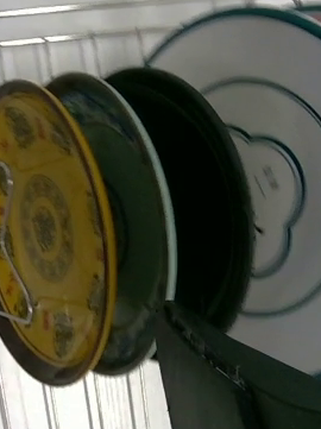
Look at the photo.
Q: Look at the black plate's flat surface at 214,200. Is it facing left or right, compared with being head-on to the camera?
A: left
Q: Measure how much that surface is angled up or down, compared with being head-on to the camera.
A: down by 5°
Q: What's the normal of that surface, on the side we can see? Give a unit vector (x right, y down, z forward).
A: x=-0.58, y=0.10, z=-0.81
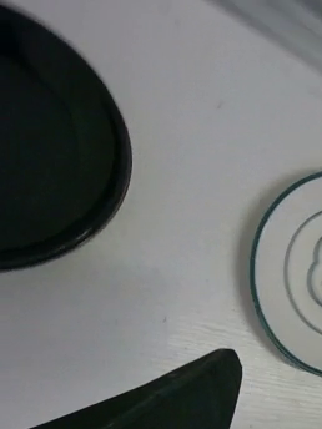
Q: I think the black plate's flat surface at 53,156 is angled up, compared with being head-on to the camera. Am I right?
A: yes
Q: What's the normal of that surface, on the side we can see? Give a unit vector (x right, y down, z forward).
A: x=0.17, y=-0.12, z=-0.98
